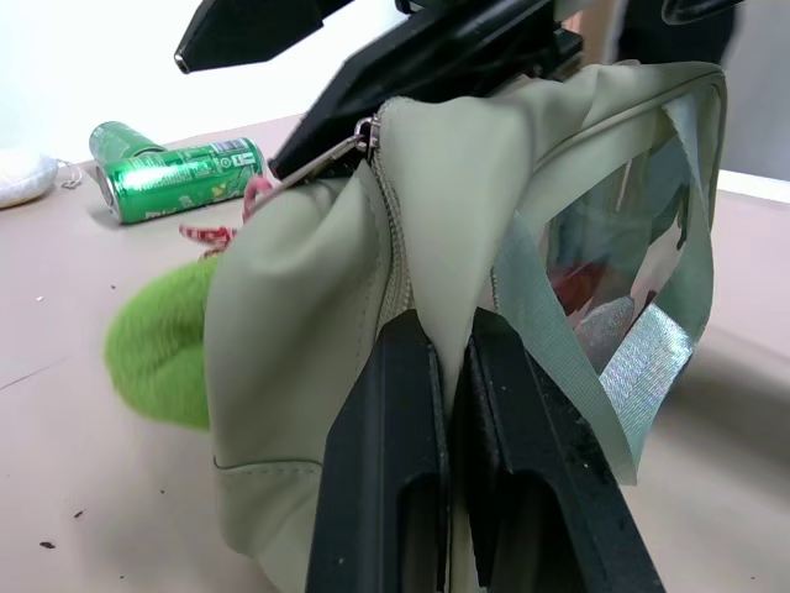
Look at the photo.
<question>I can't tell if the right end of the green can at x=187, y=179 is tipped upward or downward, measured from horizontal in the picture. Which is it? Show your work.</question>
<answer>Ends: right x=263, y=159; left x=106, y=200
Result: upward</answer>
